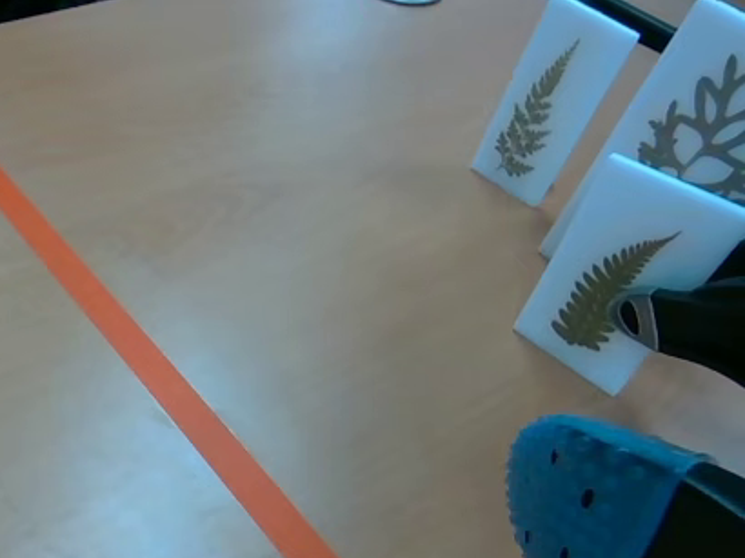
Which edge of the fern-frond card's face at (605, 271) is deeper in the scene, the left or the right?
The left edge.

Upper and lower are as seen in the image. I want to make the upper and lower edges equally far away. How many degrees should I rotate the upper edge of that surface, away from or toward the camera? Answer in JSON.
{"turn": "away", "degrees": 22}

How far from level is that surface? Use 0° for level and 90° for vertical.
86 deg.

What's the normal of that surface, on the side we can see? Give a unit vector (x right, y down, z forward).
(-0.56, 0.36, -0.75)

